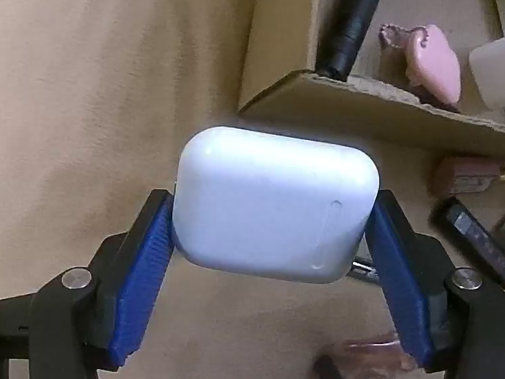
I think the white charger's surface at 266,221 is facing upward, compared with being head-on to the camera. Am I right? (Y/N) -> N
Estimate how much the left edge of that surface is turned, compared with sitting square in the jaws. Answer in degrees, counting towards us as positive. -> -1
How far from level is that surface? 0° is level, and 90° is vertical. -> 23°
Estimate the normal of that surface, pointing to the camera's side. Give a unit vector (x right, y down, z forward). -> [-0.05, 0.36, -0.93]
